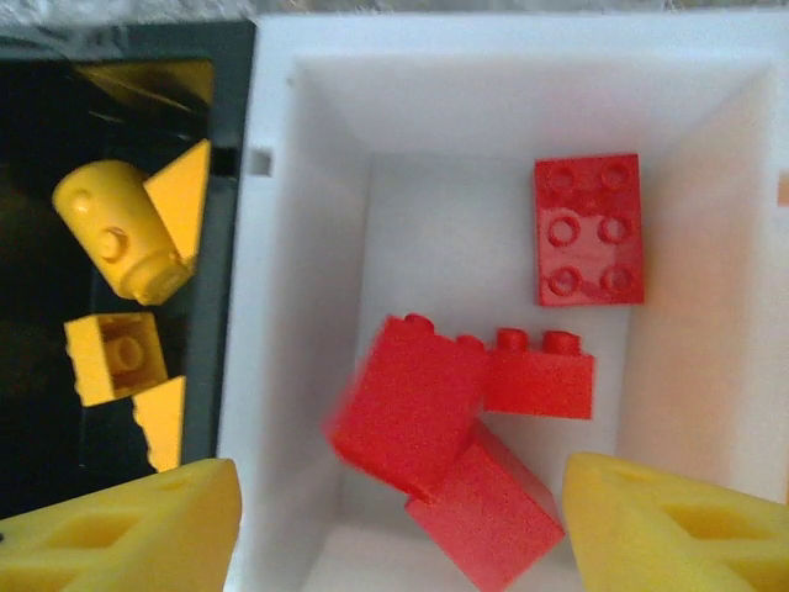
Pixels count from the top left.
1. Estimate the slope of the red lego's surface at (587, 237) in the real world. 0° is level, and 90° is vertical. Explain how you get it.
Normal (right, down, forward): [-0.21, 0.03, -0.98]
Up: [-0.19, 0.00, -0.98]
Result: 2 deg
